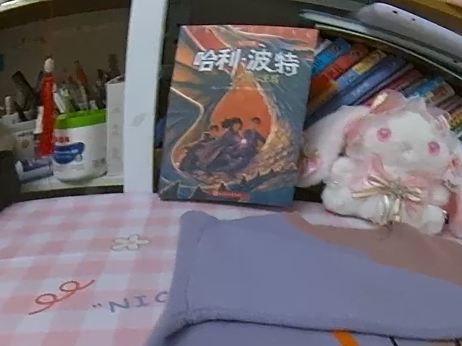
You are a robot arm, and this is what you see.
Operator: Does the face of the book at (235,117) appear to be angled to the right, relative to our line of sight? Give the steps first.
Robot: Normal (right, down, forward): [-0.20, -0.02, -0.98]
Result: No
